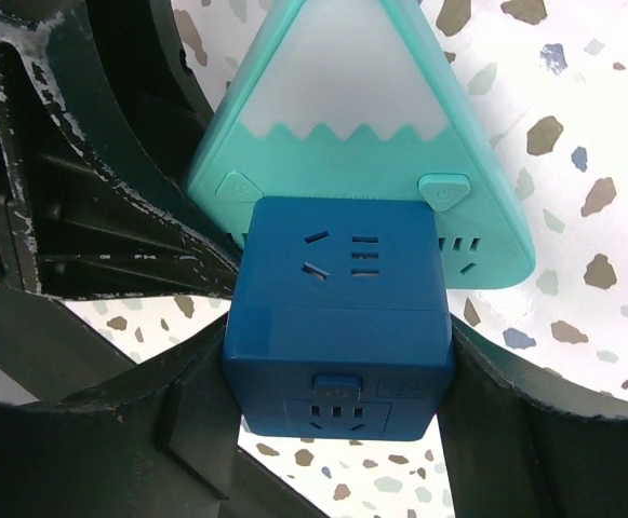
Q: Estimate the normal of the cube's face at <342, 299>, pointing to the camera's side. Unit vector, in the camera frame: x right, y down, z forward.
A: (-0.04, -0.64, -0.77)
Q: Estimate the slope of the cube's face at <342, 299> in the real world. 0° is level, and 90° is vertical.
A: 62 degrees.
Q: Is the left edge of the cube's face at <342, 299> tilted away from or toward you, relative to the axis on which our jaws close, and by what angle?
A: 1 degree toward.
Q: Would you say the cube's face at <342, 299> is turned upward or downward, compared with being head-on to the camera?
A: Up.
